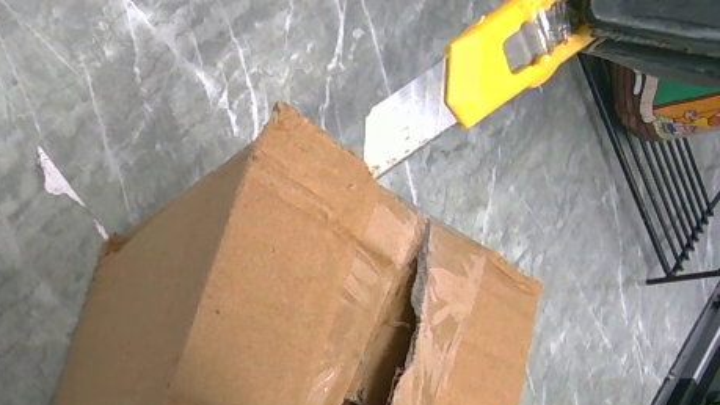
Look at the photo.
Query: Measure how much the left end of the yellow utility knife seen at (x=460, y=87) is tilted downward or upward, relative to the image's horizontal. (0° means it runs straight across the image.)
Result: 32° downward.
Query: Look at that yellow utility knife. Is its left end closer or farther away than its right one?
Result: Closer.
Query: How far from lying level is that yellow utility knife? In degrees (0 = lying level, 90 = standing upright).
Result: 36°.
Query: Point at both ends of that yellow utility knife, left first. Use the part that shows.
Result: (x=360, y=149) and (x=581, y=11)
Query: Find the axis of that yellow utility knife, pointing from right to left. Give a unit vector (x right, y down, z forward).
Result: (-0.85, 0.50, -0.15)
